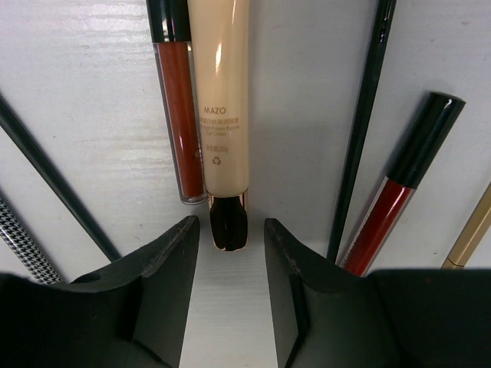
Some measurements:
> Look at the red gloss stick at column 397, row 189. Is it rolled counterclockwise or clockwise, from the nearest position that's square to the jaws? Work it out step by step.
Ends: upper column 450, row 95; lower column 350, row 272
Axis, lower to upper (right, down, forward): [0.25, -0.86, -0.45]
Fingers: [0.00, -0.76, 0.65]
Result: CW.
